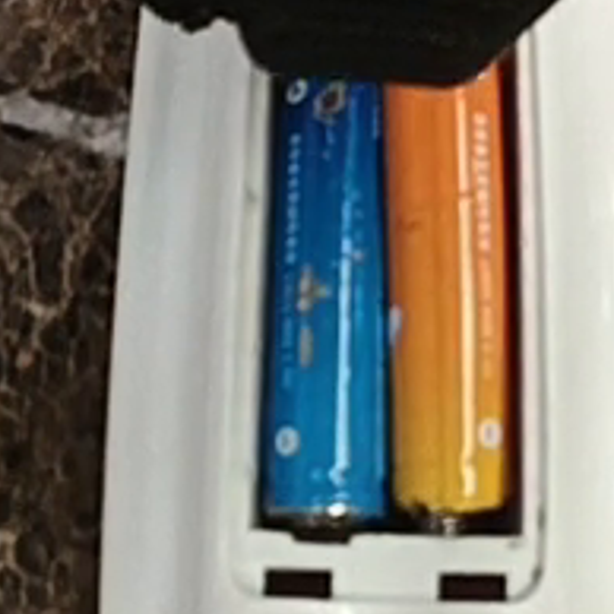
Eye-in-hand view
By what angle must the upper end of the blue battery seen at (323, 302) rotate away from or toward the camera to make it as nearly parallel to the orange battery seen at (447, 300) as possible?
turn it 2 degrees toward the camera
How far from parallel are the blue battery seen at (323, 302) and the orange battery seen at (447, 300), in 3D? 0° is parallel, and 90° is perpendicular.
2 degrees
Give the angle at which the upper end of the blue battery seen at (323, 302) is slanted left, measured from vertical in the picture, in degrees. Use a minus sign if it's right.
0
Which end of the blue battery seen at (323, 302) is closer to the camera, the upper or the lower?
lower
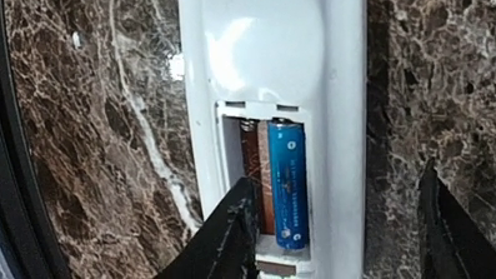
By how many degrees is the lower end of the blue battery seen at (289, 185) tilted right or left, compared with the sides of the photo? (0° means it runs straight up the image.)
3 degrees right
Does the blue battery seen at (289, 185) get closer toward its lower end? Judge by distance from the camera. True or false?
false
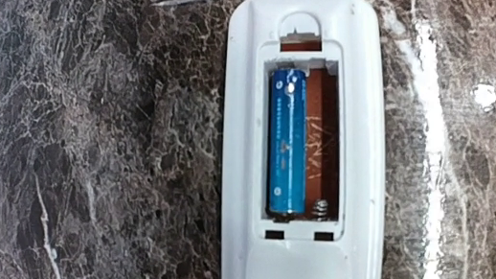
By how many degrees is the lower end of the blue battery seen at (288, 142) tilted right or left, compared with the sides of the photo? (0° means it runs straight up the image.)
1 degree left
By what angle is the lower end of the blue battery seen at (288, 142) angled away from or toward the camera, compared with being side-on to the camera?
7 degrees toward
